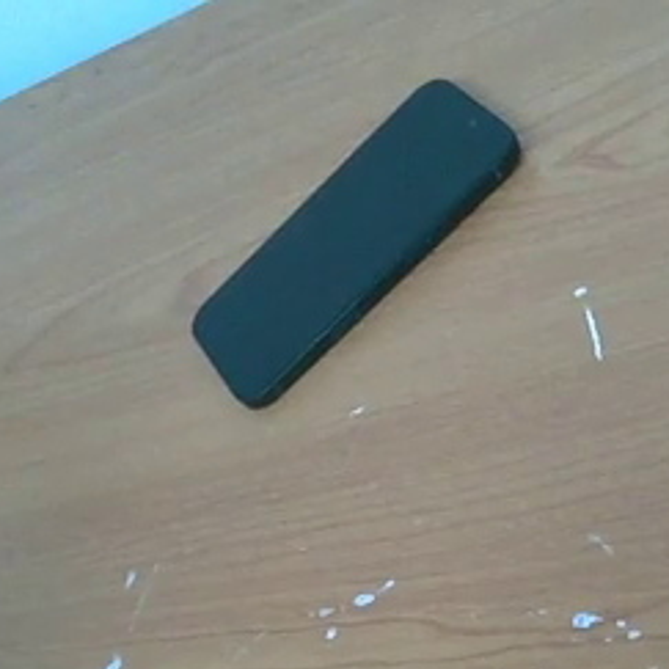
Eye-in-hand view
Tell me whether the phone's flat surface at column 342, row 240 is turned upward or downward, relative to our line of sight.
Upward.
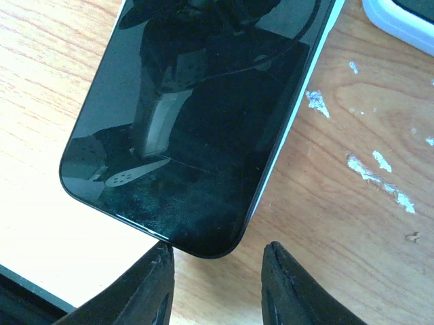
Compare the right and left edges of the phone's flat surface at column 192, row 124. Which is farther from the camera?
The left edge.
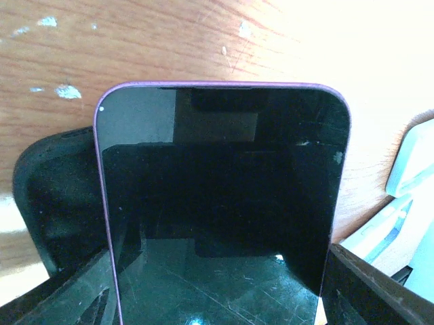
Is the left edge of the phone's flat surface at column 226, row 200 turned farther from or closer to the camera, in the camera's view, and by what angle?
6° closer to the camera.
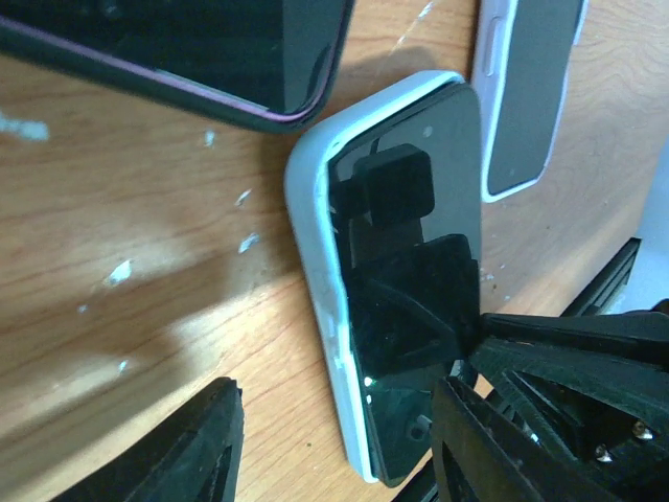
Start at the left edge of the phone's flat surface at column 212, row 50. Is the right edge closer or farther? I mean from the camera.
Farther.
